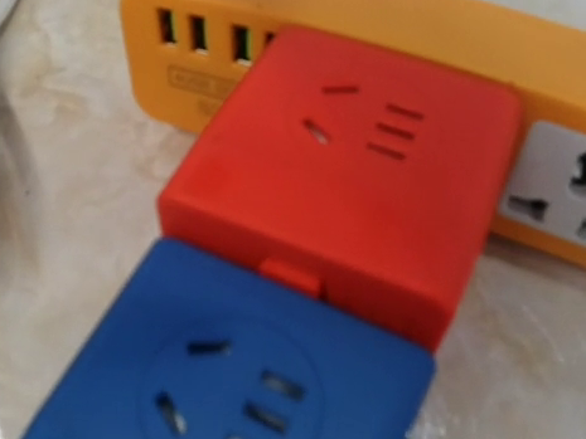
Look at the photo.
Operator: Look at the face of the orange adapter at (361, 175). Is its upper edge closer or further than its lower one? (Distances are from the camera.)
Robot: Further
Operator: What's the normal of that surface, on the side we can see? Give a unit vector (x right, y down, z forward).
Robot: (0.05, -0.62, -0.78)
